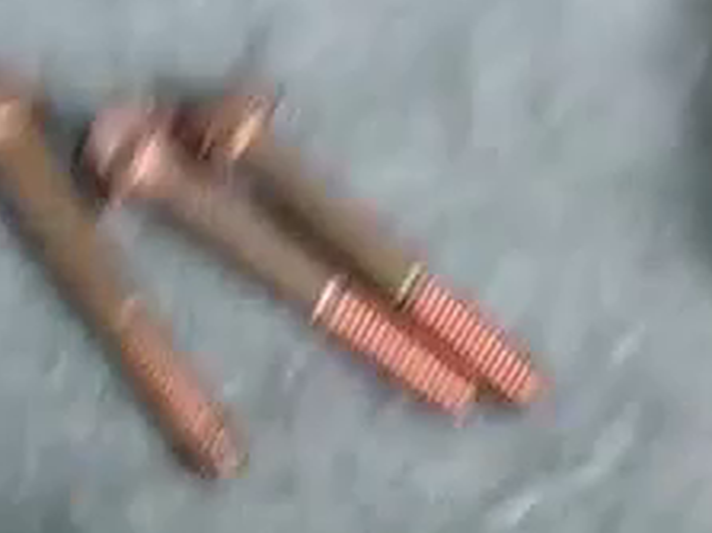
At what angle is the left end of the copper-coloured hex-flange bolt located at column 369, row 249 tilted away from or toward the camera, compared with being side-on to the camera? 3 degrees away from the camera
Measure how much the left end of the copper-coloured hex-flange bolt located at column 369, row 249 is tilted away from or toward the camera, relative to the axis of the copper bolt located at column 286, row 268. 3 degrees away from the camera
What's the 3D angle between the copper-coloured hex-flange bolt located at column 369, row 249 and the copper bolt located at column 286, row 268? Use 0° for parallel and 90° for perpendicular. 5 degrees
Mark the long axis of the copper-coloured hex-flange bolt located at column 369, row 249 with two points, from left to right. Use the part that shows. column 195, row 95 and column 536, row 396
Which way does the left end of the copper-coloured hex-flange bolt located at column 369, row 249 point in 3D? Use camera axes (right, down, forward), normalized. x=-0.76, y=-0.65, z=0.06
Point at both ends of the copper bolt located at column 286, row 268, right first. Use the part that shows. column 468, row 407 and column 95, row 121
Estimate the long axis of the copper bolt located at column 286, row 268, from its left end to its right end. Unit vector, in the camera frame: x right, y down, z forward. x=0.80, y=0.60, z=0.00
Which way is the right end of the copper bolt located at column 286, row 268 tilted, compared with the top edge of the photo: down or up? down
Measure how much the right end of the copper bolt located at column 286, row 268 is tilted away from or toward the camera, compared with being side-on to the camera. 2 degrees toward the camera
